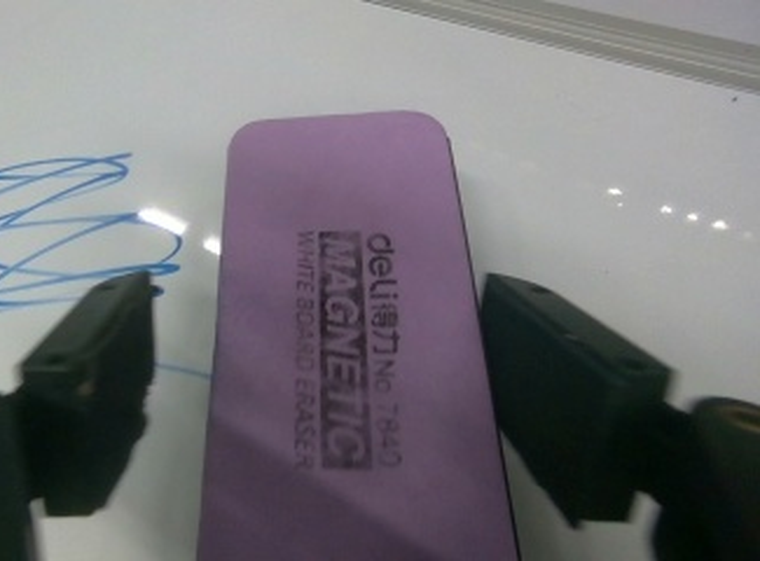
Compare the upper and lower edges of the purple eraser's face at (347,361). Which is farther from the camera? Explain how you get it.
Normal (right, down, forward): [0.11, -0.38, -0.92]
Result: the upper edge

